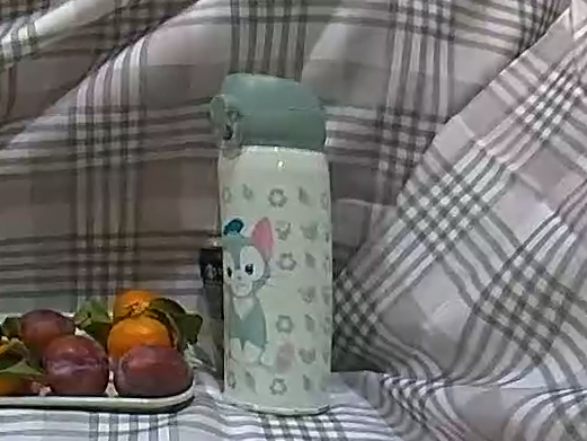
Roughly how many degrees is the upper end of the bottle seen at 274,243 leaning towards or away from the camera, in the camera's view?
2° towards

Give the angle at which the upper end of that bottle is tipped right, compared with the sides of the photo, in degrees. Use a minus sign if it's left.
-1

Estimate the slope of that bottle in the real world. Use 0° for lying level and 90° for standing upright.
78°

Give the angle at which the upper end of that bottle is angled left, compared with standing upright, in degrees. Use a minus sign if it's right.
2

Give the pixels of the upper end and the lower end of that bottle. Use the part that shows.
265,75 and 271,413

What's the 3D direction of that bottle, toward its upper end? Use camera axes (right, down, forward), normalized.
[0.04, -1.00, -0.01]

